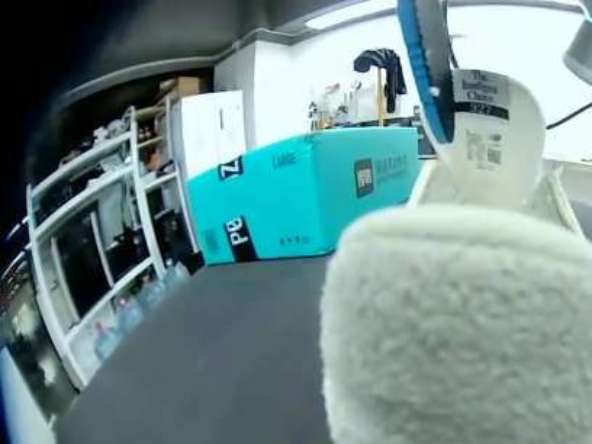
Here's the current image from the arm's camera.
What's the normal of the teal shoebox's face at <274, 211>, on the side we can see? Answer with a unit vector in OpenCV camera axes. x=-0.58, y=0.32, z=-0.75
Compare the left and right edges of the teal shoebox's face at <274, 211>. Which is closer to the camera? The right edge.
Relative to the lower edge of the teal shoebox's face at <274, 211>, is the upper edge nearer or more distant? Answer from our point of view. Nearer.
